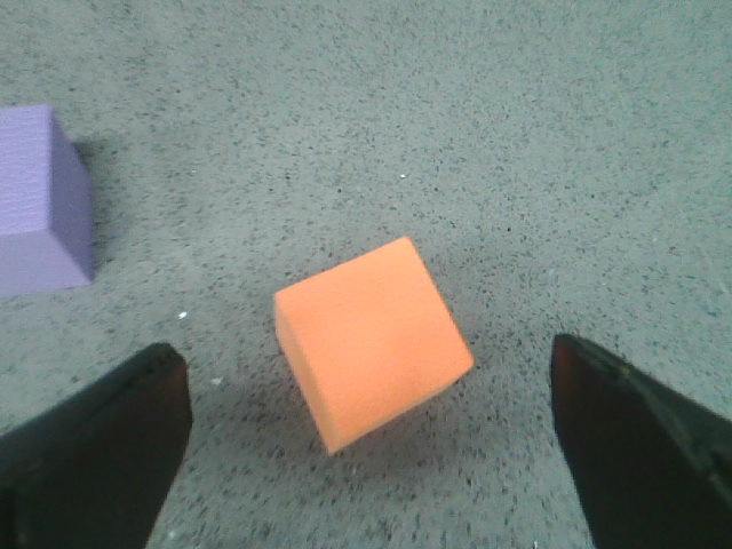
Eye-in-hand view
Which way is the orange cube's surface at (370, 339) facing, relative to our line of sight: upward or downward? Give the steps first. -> Normal (right, down, forward): [0.13, -0.37, -0.92]
Result: Up.
